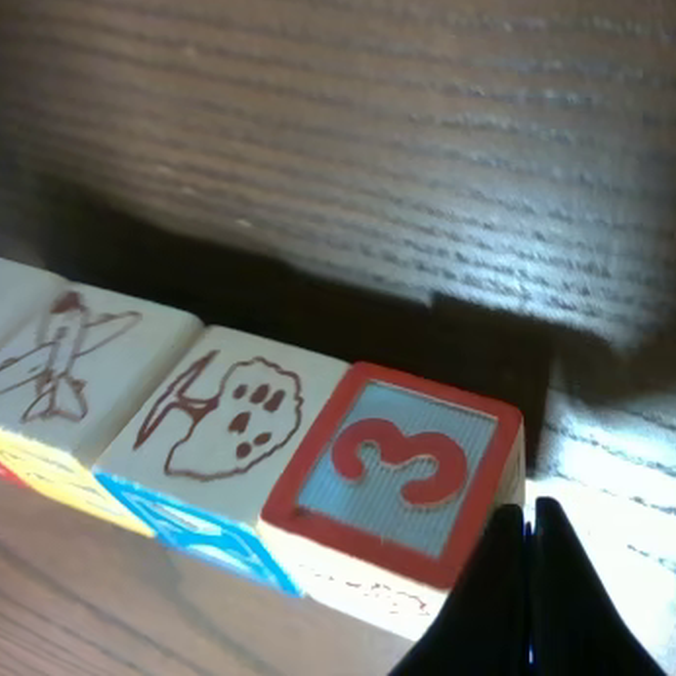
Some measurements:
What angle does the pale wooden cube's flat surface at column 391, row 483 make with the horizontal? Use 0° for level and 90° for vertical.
60°
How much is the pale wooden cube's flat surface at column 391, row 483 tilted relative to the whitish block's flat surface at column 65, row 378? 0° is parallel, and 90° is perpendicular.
4°
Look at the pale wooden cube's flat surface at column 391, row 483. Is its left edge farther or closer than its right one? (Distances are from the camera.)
farther
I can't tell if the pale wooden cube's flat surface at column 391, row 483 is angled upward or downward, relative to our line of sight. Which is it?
upward
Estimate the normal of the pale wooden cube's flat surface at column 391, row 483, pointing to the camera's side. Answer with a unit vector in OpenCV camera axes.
(-0.24, -0.61, -0.76)
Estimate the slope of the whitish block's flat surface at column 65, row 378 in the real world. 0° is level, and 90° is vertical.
56°
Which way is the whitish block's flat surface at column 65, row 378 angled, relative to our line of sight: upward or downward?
upward
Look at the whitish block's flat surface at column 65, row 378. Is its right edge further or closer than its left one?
closer
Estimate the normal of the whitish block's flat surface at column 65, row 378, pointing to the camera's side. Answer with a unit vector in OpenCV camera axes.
(-0.28, -0.57, -0.78)
